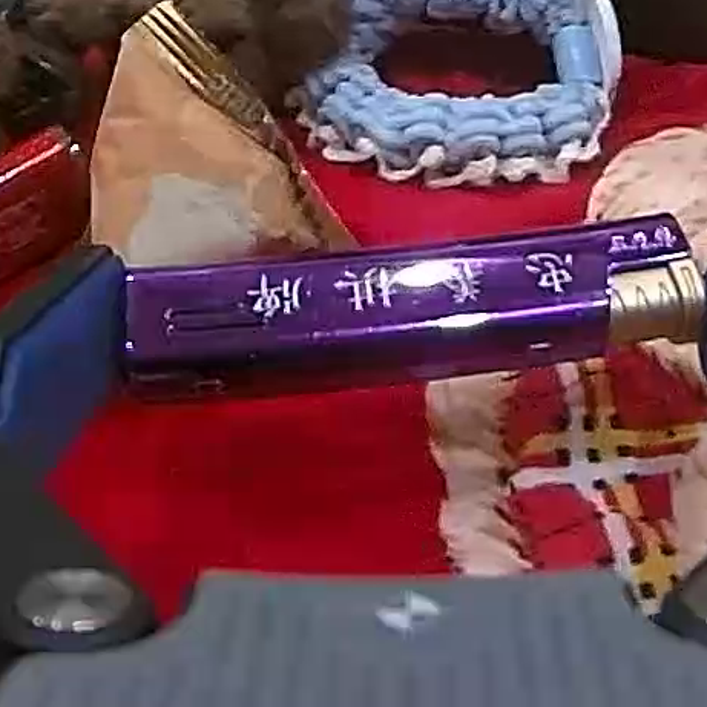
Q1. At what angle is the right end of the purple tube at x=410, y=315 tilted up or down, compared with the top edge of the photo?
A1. Up by 6 degrees.

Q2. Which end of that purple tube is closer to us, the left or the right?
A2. Left.

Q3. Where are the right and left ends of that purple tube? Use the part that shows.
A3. x=701, y=277 and x=119, y=340

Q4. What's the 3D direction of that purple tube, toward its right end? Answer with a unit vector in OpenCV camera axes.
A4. x=0.99, y=-0.11, z=0.09

